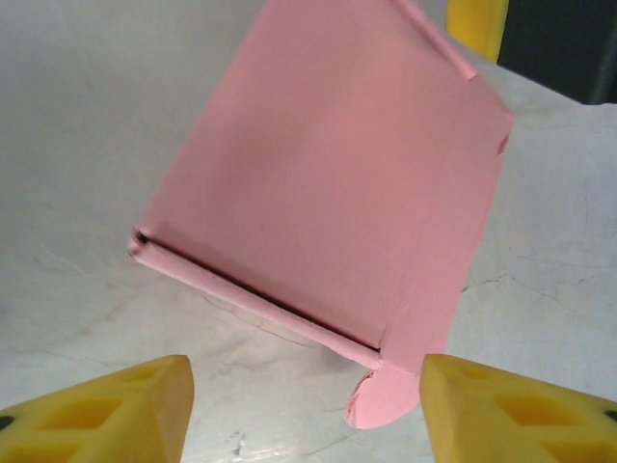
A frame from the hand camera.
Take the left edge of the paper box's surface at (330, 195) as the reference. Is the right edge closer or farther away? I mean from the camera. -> farther away
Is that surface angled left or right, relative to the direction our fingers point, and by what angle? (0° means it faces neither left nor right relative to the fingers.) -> 33° right
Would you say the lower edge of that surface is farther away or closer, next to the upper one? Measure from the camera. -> closer
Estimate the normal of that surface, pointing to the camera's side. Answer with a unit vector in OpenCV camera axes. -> [0.50, -0.07, -0.86]
